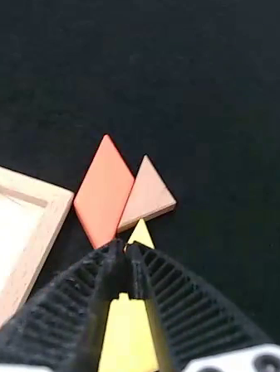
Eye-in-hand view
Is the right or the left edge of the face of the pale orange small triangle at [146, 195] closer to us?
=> The left edge.
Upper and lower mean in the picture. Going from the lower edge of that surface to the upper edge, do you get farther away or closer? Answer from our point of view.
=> Farther away.
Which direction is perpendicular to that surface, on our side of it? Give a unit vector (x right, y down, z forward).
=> x=0.13, y=-0.50, z=-0.85
